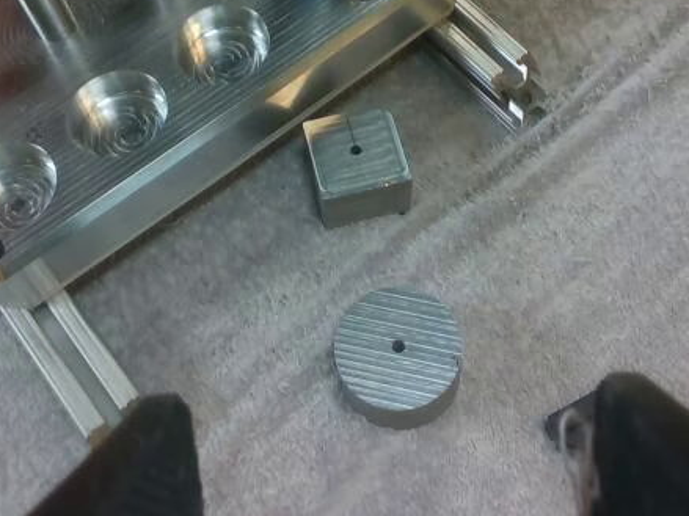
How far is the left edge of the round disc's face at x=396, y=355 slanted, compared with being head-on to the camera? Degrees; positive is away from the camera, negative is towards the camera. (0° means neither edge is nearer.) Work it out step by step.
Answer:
Normal (right, down, forward): x=-0.08, y=-0.39, z=-0.92
Result: 2
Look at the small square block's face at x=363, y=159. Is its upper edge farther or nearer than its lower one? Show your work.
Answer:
Normal (right, down, forward): x=-0.08, y=-0.40, z=-0.91
Result: Farther
